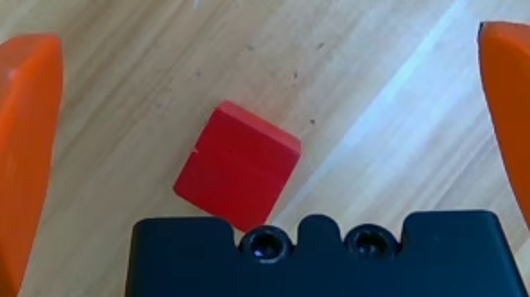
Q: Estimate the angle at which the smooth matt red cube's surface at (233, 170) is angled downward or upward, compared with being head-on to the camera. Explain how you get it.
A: Normal (right, down, forward): [-0.04, 0.13, -0.99]
Result: 9° downward.
